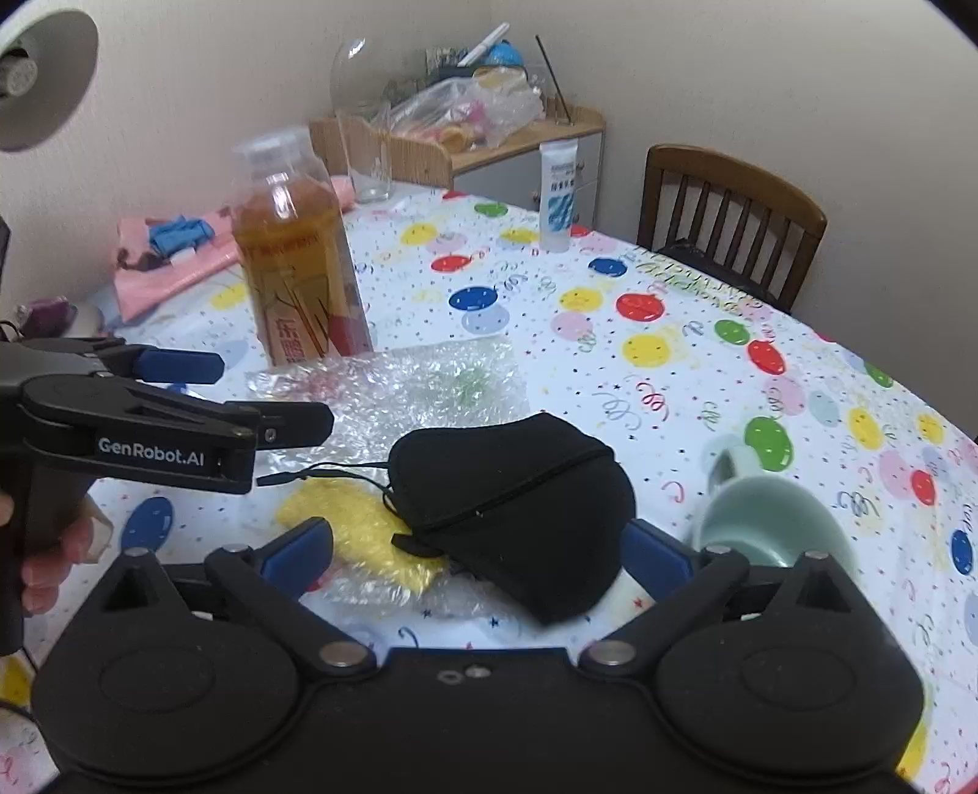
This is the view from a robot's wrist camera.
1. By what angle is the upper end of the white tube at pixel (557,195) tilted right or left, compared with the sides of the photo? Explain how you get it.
Ends: upper (559,138); lower (553,252)
Result: Right by 3°.
